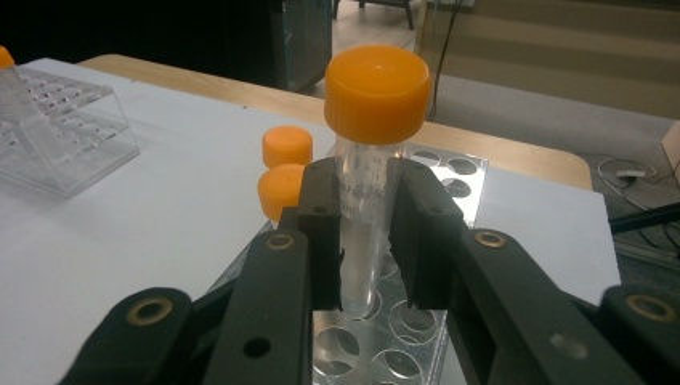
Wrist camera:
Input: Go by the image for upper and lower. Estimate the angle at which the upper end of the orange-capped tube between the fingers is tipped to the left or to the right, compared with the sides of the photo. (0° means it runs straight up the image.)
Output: Right by 5 degrees
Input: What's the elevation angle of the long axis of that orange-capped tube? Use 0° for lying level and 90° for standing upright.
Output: 80 degrees
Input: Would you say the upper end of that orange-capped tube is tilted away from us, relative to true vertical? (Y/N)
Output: N
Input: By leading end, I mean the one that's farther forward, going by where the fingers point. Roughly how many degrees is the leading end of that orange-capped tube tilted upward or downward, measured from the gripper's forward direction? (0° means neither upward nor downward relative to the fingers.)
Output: Down by 58 degrees
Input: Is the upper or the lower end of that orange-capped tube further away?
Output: Lower
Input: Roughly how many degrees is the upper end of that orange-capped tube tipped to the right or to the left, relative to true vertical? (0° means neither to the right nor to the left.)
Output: 0 degrees
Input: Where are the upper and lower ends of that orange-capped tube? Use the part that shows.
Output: <380, 46> and <354, 318>
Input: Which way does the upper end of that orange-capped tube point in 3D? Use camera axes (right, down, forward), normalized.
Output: x=0.00, y=-0.65, z=-0.76
